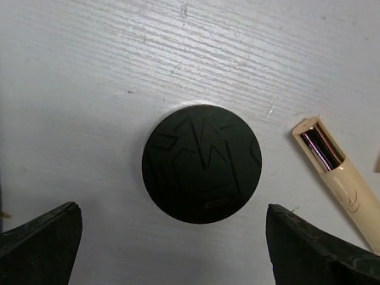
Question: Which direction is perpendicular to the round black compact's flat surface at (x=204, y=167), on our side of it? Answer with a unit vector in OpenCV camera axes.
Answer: x=0.12, y=0.12, z=-0.99

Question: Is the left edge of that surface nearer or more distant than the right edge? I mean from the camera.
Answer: nearer

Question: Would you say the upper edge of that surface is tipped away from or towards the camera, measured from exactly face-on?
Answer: towards

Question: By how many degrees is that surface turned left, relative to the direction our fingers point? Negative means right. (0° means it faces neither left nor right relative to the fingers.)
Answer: -8

